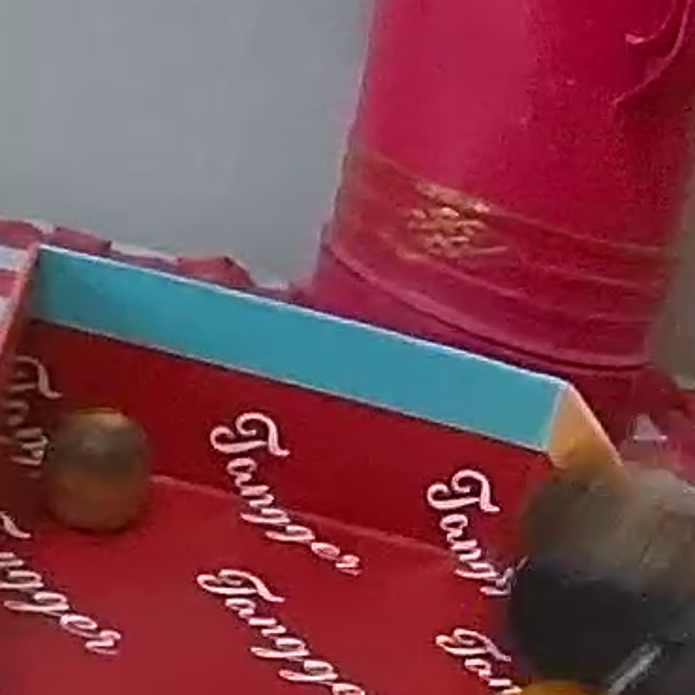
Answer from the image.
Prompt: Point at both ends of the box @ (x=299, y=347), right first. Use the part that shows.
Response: (x=560, y=419) and (x=31, y=279)

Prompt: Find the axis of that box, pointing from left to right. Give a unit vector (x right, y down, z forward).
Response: (0.95, 0.23, 0.20)

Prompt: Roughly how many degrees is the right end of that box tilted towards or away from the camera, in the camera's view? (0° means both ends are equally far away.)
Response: away by 10 degrees

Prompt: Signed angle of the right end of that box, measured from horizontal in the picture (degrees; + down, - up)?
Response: 15

